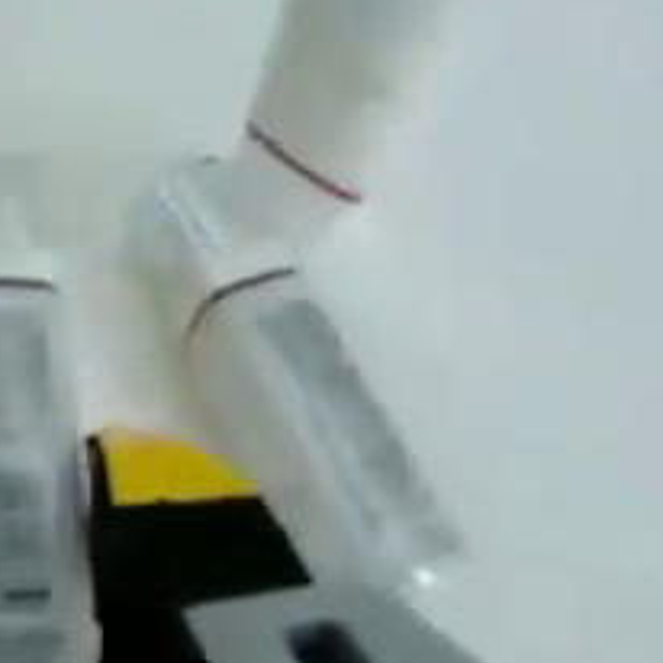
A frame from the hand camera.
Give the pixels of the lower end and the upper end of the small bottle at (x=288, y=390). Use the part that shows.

(x=412, y=596) and (x=152, y=184)

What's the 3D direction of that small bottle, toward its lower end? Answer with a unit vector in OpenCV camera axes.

(0.57, 0.77, -0.30)

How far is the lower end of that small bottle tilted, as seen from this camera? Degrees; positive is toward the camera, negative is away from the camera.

18

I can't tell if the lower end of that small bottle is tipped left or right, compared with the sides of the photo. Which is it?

Right.

